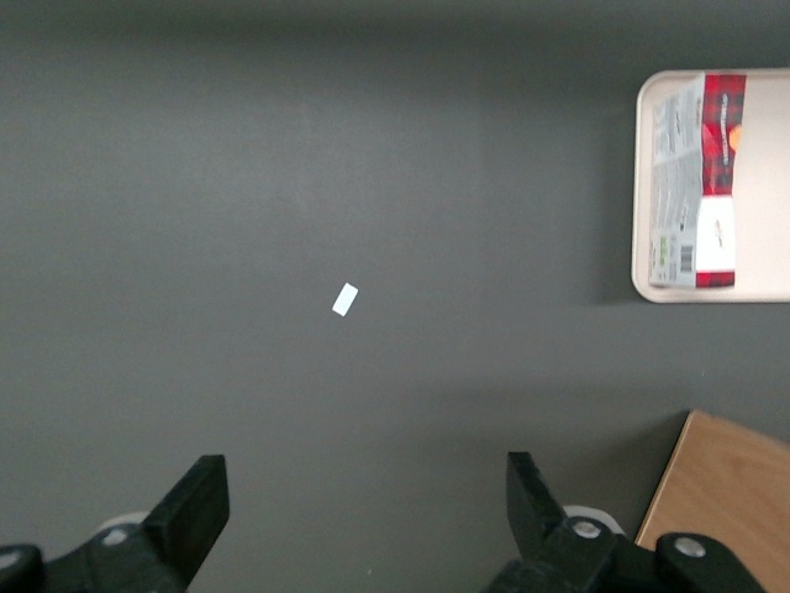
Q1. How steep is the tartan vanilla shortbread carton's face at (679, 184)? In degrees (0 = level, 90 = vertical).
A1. 86°.

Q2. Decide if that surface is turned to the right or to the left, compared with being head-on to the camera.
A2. Left.

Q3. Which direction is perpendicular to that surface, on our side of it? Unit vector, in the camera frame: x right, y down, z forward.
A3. (-1.00, 0.02, 0.08)

